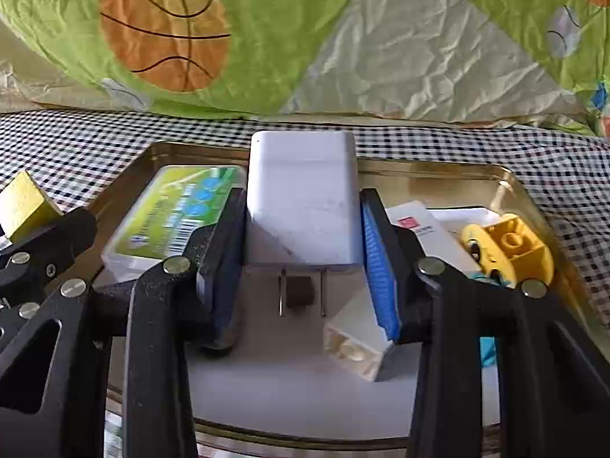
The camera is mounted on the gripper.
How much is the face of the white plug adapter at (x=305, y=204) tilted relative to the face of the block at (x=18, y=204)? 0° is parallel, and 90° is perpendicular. 12°
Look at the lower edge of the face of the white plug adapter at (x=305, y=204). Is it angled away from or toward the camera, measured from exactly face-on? Toward the camera
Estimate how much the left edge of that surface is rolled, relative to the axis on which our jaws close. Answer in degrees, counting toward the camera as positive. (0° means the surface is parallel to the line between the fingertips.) -1
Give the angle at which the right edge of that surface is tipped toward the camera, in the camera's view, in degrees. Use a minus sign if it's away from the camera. 0
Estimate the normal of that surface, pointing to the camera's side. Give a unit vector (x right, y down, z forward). (0.00, -0.25, -0.97)
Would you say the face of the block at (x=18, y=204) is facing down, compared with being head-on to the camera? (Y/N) N
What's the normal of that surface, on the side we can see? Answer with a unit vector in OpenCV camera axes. (-0.04, -0.44, -0.90)
